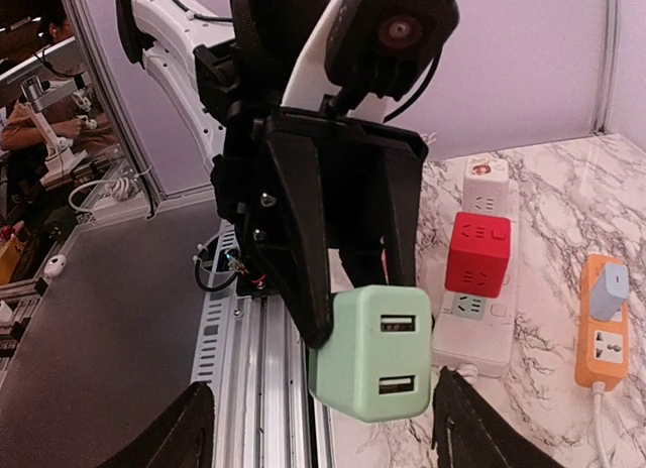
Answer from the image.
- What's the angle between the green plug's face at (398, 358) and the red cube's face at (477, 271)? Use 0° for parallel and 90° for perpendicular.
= 72 degrees.
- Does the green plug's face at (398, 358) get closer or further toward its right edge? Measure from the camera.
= Further.
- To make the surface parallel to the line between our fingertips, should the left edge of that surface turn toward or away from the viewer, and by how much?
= Turn it 18 degrees away from the viewer.
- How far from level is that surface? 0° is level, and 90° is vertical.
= 44 degrees.
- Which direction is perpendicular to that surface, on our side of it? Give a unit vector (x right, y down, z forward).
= x=0.32, y=-0.25, z=-0.91
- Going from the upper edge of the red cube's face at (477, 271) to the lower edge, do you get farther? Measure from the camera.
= Yes.
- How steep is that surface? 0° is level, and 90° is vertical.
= 88 degrees.
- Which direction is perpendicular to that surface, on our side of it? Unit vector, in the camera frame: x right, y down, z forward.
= x=-0.41, y=0.63, z=-0.66
